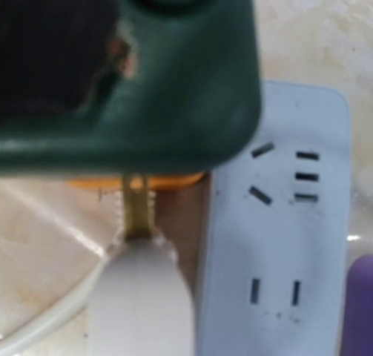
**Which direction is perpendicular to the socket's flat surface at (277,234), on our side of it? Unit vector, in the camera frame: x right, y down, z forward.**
x=0.06, y=-0.10, z=-0.99

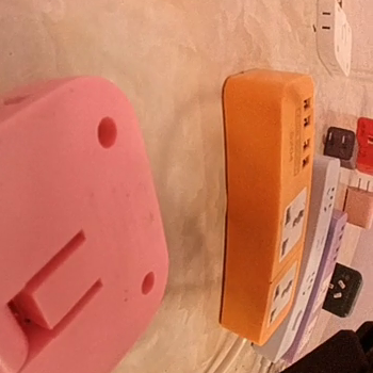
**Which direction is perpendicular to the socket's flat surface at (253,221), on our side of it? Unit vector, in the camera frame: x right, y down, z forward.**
x=-0.57, y=0.38, z=-0.73

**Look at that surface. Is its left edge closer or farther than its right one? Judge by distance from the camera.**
Farther.

